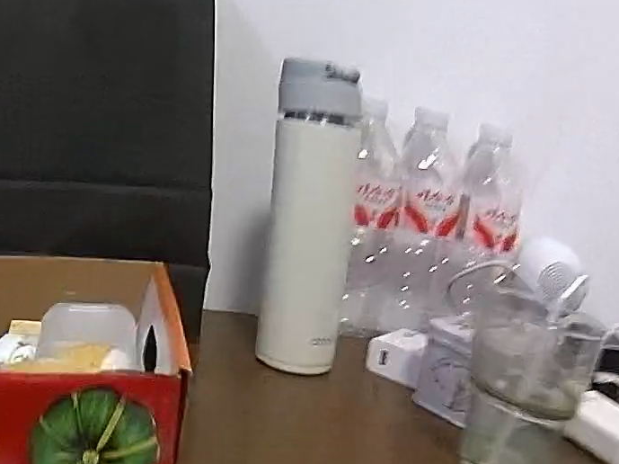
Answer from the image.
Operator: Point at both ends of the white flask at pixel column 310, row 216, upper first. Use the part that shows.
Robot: column 321, row 61 and column 289, row 372
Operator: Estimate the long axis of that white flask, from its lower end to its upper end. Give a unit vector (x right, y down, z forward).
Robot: x=0.14, y=-0.98, z=-0.12
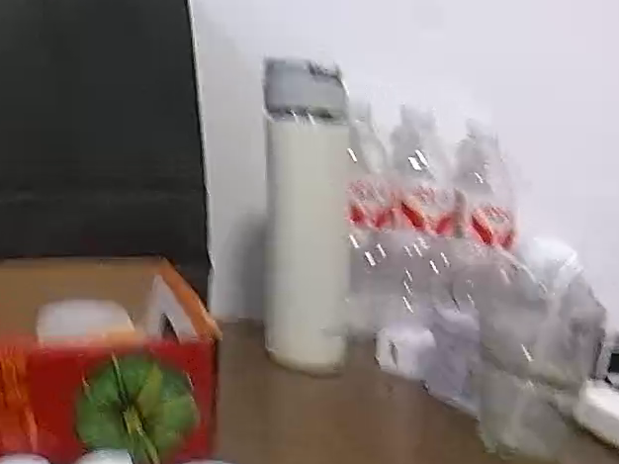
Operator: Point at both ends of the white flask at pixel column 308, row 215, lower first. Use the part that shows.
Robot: column 303, row 372 and column 300, row 59
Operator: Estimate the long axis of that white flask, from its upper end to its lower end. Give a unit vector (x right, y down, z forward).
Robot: x=-0.06, y=1.00, z=0.07
